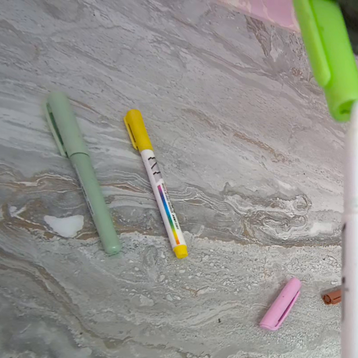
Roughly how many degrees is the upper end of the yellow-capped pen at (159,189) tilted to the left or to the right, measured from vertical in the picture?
20 degrees left
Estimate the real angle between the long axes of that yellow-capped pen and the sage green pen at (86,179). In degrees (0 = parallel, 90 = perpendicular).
4 degrees
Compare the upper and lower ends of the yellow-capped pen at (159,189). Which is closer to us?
Lower
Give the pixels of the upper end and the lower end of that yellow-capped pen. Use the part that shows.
(130,110) and (184,257)
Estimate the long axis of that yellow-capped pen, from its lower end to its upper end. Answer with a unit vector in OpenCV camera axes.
x=-0.24, y=-0.79, z=0.56
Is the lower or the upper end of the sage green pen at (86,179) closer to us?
Lower
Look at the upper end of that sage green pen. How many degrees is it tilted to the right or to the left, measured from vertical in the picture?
23 degrees left
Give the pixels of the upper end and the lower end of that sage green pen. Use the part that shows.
(50,91) and (117,253)
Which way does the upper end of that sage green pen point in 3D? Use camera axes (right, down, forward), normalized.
x=-0.30, y=-0.79, z=0.53
